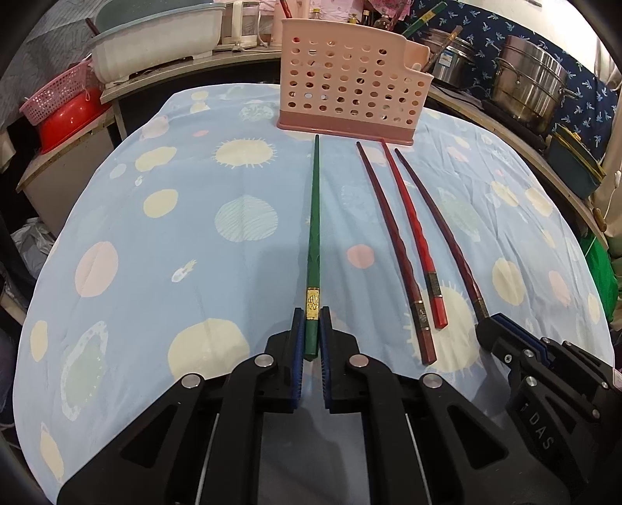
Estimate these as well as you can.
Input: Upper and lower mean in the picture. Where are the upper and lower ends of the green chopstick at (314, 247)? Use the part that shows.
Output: (316, 134) and (310, 360)
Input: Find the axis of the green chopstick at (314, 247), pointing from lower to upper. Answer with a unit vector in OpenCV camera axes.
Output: [0.03, -0.78, 0.63]
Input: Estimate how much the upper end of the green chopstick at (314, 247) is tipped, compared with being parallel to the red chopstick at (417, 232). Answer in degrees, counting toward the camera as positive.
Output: -2
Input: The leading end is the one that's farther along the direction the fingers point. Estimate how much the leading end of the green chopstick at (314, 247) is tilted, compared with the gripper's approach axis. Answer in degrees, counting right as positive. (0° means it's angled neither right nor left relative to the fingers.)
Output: 2
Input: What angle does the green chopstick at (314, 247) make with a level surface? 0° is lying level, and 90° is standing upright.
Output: 2 degrees
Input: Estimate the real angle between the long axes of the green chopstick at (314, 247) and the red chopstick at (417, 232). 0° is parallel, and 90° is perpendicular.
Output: 2 degrees
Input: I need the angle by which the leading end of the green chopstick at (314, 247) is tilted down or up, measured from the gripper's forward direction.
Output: 36 degrees up
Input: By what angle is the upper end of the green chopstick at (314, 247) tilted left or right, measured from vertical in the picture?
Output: 2 degrees right
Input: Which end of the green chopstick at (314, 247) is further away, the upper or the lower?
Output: the upper end
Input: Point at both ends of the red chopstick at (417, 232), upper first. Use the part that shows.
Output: (381, 139) and (442, 328)
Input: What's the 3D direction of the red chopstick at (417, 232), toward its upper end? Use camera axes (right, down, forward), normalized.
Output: [0.04, -0.79, 0.61]
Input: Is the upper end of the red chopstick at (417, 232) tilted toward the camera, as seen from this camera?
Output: no
